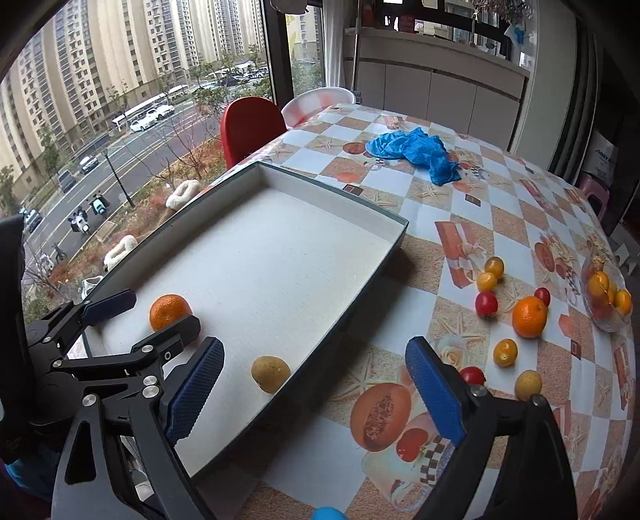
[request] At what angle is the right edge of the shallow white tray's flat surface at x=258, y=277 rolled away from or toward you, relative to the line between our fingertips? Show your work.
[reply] Normal (right, down, forward): [-0.02, -0.64, -0.77]
Line between the fingertips: [1.00, 0.00, 0.03]
Result: toward by 2°
